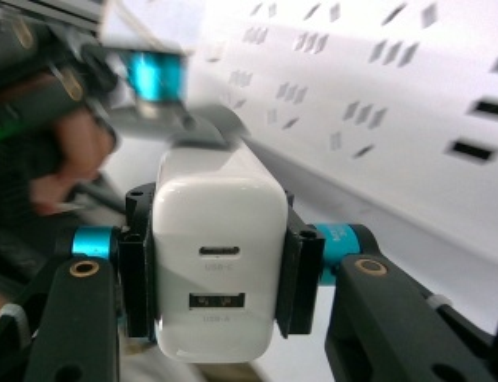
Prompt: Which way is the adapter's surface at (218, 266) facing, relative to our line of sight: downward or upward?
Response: down

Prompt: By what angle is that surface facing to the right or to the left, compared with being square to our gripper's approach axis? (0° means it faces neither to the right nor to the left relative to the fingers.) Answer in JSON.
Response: {"direction": "left", "degrees": 2}

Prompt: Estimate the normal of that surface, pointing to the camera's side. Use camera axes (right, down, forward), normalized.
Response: [0.19, 0.31, -0.93]

